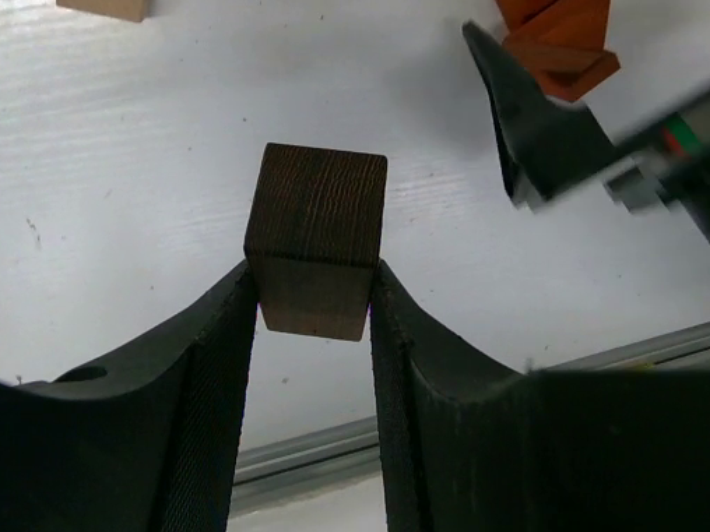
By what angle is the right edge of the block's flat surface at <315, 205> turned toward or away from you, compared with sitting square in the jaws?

0°

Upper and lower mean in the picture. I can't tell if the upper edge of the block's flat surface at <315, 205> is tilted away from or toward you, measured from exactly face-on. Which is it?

away

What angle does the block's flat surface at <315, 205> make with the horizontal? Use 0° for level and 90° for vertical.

54°

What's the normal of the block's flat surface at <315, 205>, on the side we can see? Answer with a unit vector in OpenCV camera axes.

[0.03, -0.41, -0.91]

